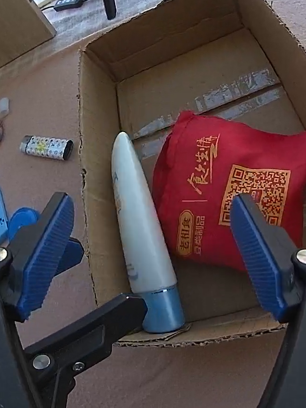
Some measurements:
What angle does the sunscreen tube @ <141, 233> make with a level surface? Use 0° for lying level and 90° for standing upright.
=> 7°.
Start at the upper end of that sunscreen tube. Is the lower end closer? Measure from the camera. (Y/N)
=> Y
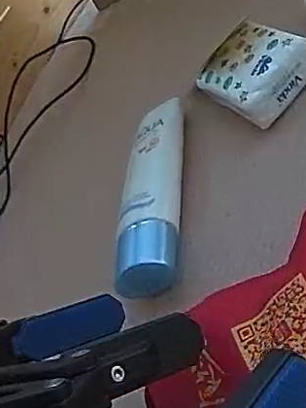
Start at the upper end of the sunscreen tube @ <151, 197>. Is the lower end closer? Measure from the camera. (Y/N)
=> Y
